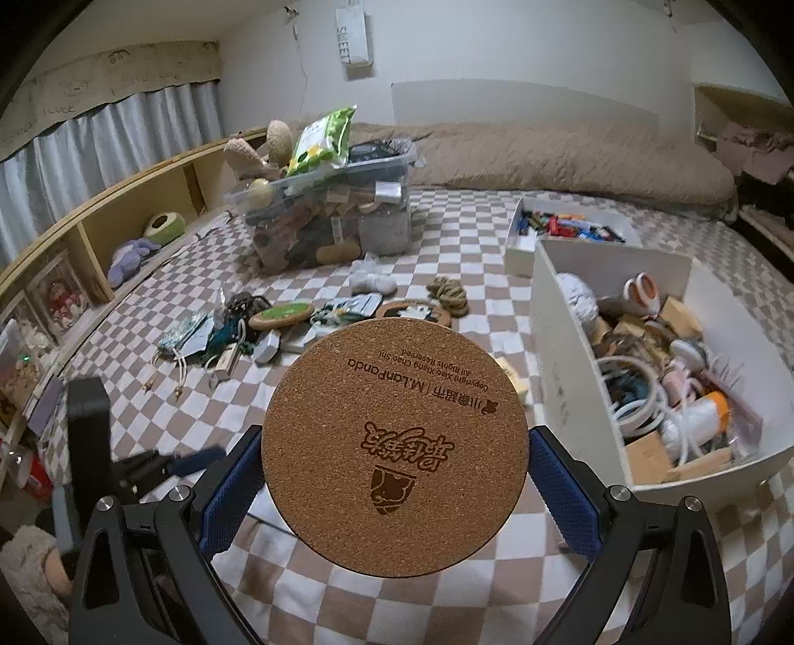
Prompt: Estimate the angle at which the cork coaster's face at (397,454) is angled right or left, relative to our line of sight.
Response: right by 3 degrees

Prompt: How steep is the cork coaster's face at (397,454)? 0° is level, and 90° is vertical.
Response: 32 degrees

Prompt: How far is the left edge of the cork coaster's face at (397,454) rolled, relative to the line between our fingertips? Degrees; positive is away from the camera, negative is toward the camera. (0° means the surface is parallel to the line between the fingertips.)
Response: -4

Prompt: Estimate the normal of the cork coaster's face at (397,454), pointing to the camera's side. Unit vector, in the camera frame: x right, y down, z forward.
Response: (0.06, -0.40, -0.92)

